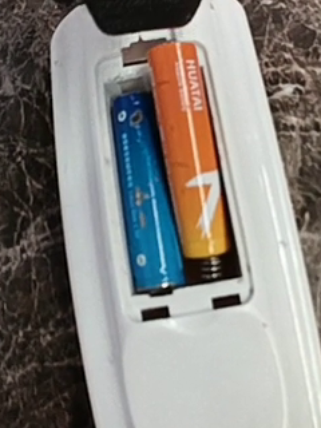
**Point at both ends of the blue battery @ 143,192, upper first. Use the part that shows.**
128,92 and 160,291

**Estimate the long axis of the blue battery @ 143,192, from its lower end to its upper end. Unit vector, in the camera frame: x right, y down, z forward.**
x=-0.17, y=-0.97, z=0.19

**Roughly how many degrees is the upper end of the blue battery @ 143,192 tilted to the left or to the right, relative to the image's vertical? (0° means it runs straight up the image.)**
9 degrees left

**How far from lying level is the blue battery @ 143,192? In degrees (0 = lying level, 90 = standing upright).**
2 degrees

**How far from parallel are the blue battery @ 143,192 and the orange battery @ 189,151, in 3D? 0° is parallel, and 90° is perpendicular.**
11 degrees

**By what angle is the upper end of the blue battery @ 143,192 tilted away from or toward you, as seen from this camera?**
15 degrees away

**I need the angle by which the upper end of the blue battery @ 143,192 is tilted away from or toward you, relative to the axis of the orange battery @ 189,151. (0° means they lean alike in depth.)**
11 degrees away

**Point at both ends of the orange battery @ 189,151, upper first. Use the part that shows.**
173,42 and 206,260

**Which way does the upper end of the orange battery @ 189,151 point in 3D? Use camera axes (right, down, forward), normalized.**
x=-0.15, y=-0.99, z=0.00

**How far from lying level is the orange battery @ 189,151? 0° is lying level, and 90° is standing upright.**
13 degrees

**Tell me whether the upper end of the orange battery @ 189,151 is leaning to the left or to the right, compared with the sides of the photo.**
left

